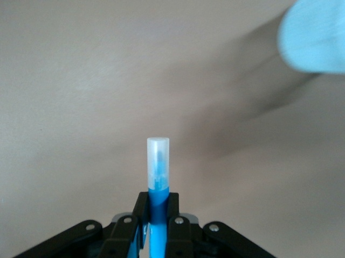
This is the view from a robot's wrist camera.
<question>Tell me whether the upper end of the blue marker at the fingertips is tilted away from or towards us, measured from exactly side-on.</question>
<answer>Towards.</answer>
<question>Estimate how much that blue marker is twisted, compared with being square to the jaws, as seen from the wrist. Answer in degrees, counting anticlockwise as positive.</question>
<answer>-1</answer>
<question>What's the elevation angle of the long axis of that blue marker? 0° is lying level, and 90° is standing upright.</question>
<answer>12 degrees.</answer>
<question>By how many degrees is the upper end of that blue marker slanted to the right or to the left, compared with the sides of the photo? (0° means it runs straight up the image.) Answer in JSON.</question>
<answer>{"direction": "none", "degrees": 0}</answer>
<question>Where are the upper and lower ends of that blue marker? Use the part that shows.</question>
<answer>(158, 137) and (158, 257)</answer>
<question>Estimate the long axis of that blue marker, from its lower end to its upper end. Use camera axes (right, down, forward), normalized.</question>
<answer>x=0.01, y=-1.00, z=-0.08</answer>
